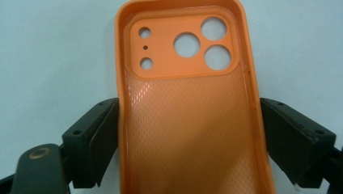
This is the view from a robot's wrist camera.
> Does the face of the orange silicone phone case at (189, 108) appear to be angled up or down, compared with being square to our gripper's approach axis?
Up
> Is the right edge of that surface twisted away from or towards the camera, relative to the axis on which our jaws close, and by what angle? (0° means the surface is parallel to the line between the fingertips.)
0 degrees
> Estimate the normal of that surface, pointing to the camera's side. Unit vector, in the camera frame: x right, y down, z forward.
x=0.00, y=-0.19, z=-0.98
